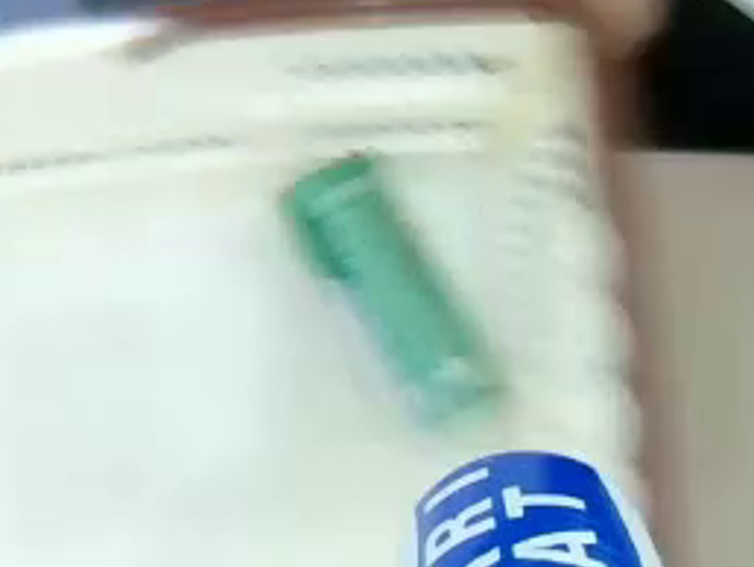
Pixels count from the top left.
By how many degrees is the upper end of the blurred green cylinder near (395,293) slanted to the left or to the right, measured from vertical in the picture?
34° to the left

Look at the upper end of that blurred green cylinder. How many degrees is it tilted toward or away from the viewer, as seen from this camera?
7° away from the viewer

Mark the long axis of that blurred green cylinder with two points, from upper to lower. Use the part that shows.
(312,169) and (478,417)

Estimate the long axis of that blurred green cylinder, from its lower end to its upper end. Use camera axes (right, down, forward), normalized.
x=-0.55, y=-0.82, z=0.13

